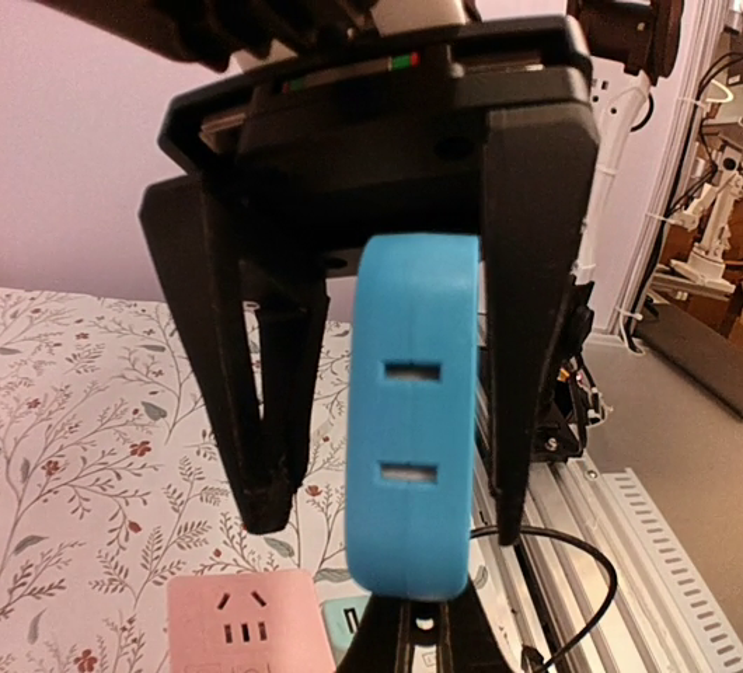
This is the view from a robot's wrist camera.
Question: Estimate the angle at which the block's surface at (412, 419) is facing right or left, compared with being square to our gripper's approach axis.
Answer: 9° left

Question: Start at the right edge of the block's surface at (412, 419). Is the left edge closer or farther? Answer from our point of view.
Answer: Farther

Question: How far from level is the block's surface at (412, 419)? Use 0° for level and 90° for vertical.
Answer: 58°

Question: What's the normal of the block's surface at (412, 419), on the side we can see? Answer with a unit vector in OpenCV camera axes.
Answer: x=-0.24, y=-0.13, z=-0.96

